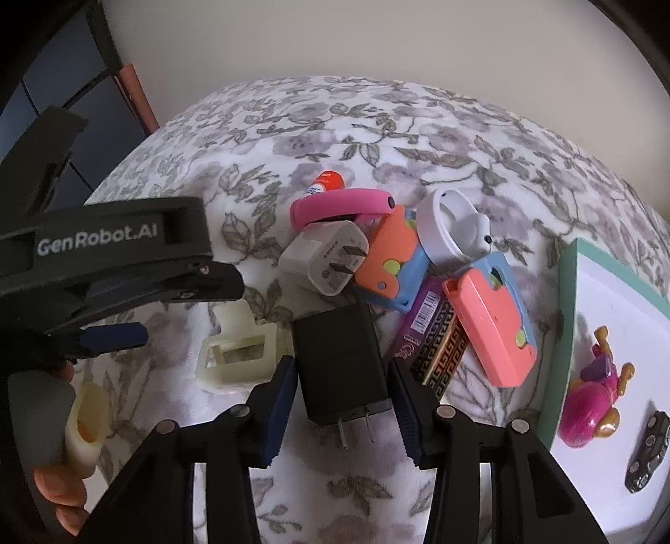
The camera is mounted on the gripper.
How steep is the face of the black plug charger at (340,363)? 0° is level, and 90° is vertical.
9°
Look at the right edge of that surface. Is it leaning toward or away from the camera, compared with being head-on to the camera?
Toward
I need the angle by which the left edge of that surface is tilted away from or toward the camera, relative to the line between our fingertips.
15° away
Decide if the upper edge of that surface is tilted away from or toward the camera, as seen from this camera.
Away
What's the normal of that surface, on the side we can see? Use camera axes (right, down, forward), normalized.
[-0.27, -0.59, -0.76]
